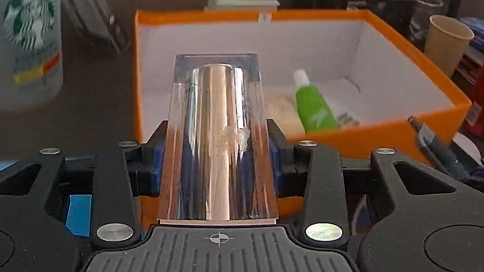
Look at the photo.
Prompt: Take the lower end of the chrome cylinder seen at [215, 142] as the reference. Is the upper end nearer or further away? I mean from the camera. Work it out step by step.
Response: Ends: upper [212, 64]; lower [218, 220]
Axis, lower to upper (right, down, forward): [-0.08, -0.68, 0.73]
Result: further away

